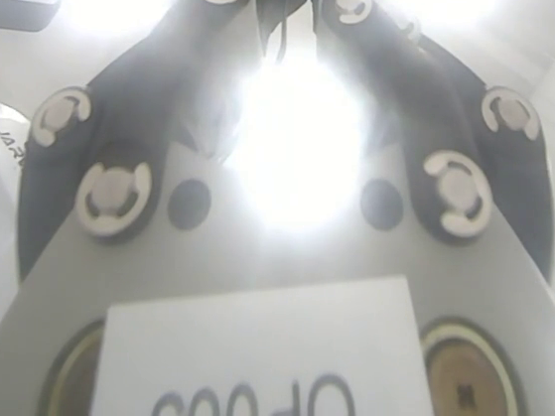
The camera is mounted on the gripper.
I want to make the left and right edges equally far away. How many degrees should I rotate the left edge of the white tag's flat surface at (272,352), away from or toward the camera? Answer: turn it toward the camera by 1°
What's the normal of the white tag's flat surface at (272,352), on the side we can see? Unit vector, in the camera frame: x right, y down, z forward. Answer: (-0.02, -0.26, -0.97)
